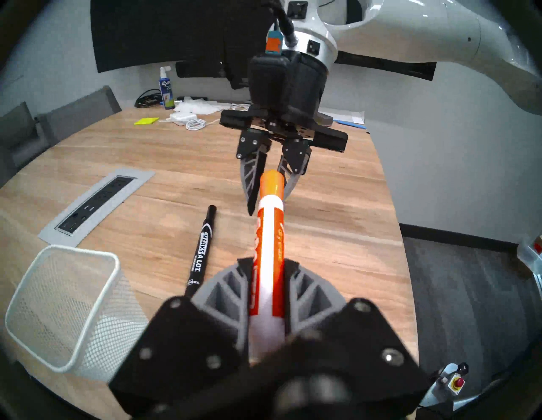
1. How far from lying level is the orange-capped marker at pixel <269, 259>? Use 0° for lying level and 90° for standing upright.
8°
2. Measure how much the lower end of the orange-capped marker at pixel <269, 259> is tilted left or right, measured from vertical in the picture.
Left by 2°
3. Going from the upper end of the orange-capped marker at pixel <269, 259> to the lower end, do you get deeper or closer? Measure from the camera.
Closer
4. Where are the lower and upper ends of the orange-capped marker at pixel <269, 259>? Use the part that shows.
<266, 359> and <272, 170>
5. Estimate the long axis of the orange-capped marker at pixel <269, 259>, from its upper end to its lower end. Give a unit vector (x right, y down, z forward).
(-0.03, 0.74, -0.67)
